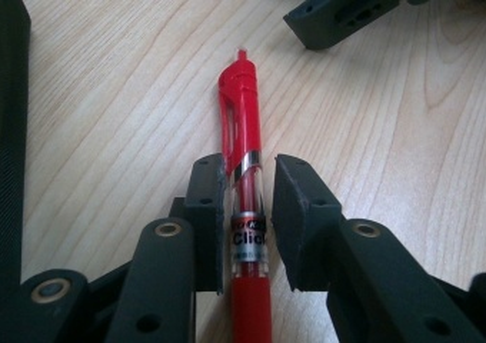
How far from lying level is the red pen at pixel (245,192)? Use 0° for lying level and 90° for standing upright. 2 degrees
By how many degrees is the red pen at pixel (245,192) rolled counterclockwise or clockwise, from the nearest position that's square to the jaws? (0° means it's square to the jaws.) Counterclockwise by 3 degrees
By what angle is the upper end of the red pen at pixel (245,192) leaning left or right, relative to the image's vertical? Left by 5 degrees
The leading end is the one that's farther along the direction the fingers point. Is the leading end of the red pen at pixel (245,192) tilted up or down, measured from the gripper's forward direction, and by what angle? Up by 49 degrees
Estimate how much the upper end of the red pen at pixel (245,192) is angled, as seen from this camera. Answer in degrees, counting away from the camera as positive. 24
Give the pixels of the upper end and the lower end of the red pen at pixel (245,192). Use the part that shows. (233,51) and (256,342)
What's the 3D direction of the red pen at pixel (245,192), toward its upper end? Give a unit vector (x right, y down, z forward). x=-0.07, y=-0.91, z=0.40
